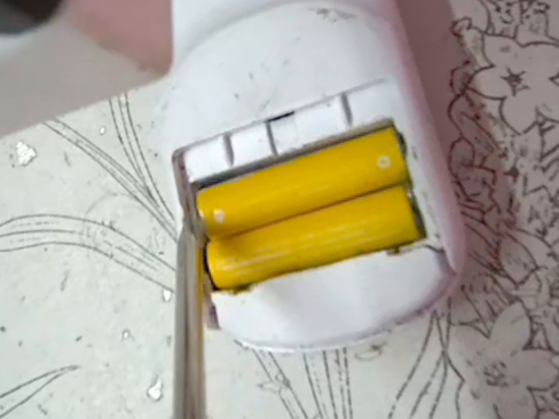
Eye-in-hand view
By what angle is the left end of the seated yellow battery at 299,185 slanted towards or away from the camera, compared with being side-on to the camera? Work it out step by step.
Ends: left 199,220; right 402,148
Axis, right to left (right, down, forward): x=-0.92, y=0.31, z=0.24
Result: 12 degrees away from the camera.

